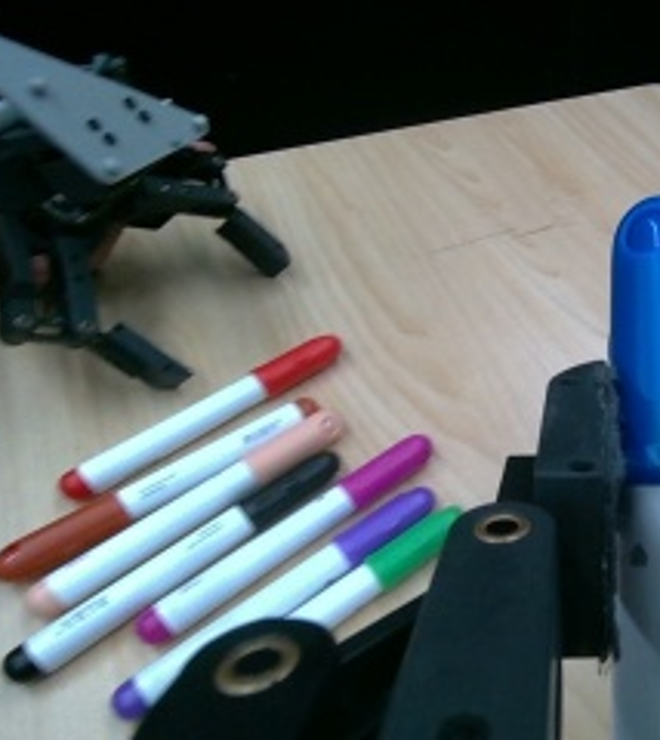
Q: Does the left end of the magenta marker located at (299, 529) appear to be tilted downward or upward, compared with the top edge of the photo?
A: down
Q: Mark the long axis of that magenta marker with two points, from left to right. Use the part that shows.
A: (140, 636) and (429, 442)
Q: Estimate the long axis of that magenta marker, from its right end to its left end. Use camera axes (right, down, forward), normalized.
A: x=-0.83, y=0.49, z=-0.25
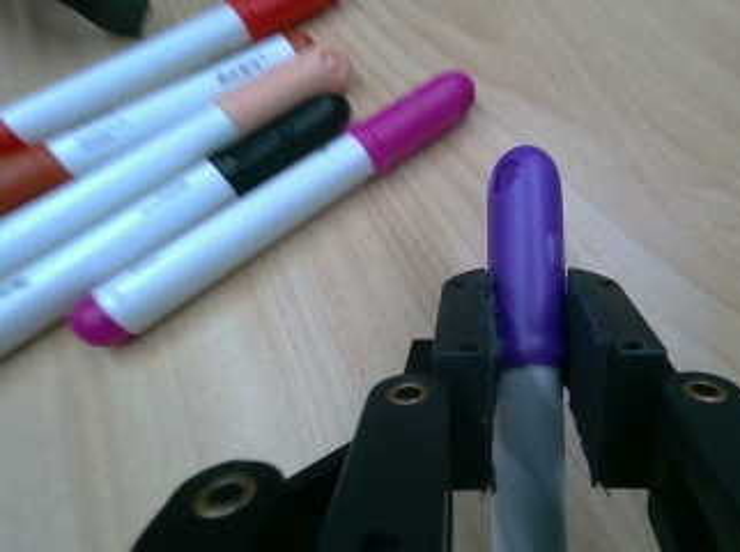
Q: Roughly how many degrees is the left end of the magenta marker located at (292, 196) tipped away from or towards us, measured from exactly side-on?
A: towards by 9 degrees
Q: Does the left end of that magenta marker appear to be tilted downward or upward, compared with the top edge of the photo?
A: down
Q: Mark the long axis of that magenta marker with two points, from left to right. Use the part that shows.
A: (76, 334) and (472, 82)
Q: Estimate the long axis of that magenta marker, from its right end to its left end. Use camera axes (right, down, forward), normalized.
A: x=-0.79, y=0.60, z=-0.15
